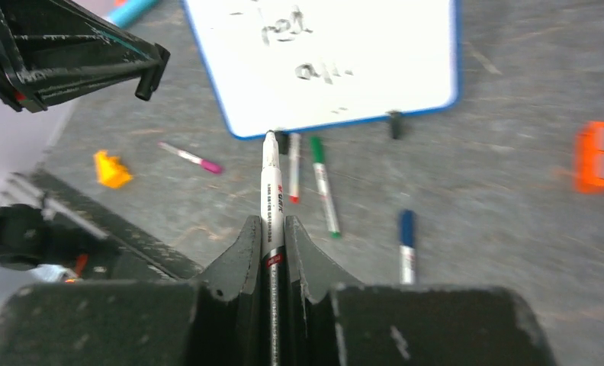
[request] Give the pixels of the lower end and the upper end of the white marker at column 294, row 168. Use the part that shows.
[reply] column 294, row 203 and column 295, row 133
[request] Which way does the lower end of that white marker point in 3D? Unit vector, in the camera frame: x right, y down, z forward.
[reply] (-0.01, 0.96, -0.27)
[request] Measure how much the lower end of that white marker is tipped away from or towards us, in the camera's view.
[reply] towards by 18 degrees
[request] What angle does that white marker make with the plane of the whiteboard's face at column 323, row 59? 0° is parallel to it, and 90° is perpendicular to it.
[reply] 46 degrees
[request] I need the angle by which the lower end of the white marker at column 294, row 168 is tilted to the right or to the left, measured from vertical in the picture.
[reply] left by 1 degree
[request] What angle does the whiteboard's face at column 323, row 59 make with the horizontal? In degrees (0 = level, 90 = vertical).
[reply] 47 degrees
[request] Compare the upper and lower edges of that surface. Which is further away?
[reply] lower
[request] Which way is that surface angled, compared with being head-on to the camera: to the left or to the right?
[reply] left
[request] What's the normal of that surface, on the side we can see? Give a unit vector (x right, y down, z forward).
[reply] (-0.24, 0.51, -0.83)
